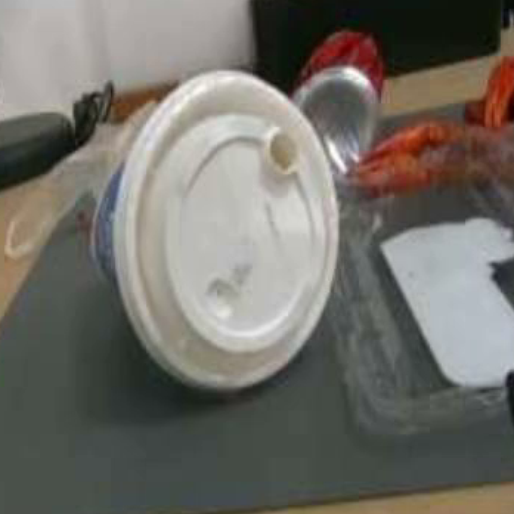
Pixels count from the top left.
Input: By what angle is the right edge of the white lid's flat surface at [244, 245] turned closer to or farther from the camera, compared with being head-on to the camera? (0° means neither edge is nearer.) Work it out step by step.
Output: Normal (right, down, forward): [0.42, 0.02, -0.91]
Result: 24 degrees farther from the camera.
